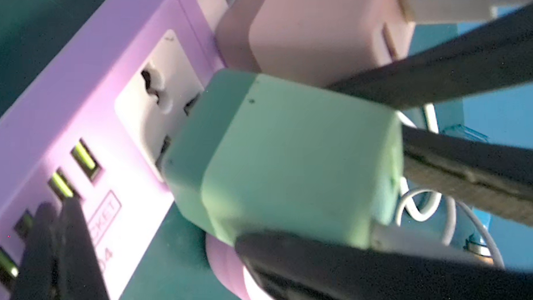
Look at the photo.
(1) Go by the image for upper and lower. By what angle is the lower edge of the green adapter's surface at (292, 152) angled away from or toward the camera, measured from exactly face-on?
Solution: Toward by 28 deg
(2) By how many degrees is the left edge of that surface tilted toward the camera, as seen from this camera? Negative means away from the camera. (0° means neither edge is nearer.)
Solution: -2
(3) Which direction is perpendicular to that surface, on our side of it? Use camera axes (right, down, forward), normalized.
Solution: x=-0.06, y=-0.47, z=-0.88
